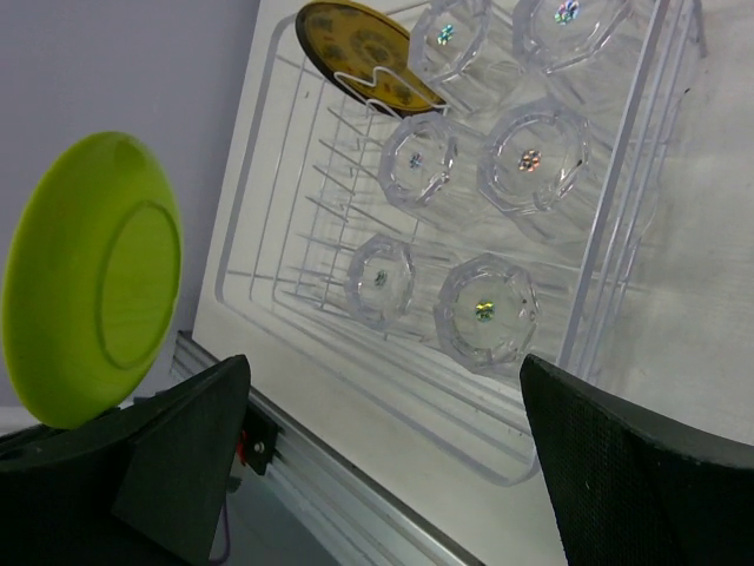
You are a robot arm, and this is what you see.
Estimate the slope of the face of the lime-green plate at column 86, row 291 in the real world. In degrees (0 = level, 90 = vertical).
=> 47°.
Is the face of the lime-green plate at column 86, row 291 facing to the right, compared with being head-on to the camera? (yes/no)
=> Yes.
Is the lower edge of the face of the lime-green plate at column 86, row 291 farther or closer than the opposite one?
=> Farther.
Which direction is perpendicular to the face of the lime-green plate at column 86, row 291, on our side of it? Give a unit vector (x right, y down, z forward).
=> x=0.98, y=0.17, z=-0.09
